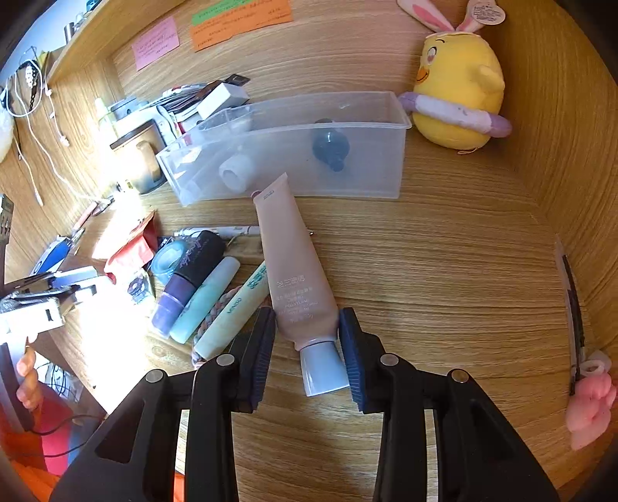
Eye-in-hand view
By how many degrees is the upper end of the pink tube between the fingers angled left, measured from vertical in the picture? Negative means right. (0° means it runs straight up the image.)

17

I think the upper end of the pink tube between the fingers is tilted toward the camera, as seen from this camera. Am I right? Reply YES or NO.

NO

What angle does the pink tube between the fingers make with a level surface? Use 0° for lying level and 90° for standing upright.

10 degrees.

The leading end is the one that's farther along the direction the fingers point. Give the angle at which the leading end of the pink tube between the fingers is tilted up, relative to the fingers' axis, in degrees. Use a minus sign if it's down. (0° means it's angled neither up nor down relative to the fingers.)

41

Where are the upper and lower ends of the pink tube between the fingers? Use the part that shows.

x=266, y=178 and x=330, y=391

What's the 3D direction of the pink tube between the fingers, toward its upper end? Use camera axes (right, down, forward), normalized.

[-0.28, -0.78, 0.56]

